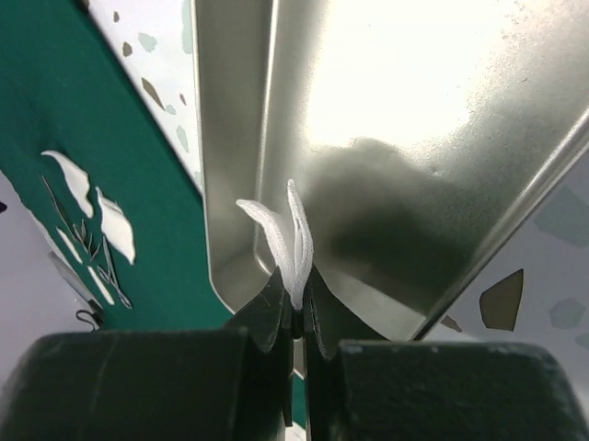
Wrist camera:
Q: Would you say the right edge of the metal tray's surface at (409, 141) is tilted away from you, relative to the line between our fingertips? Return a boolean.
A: false
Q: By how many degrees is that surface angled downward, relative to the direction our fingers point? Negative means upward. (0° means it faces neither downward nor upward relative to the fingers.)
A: -11
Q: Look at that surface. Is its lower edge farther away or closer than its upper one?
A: farther away
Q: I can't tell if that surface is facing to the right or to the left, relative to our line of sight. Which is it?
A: left
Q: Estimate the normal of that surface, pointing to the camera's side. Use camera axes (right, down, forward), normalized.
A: (-0.64, 0.48, -0.60)
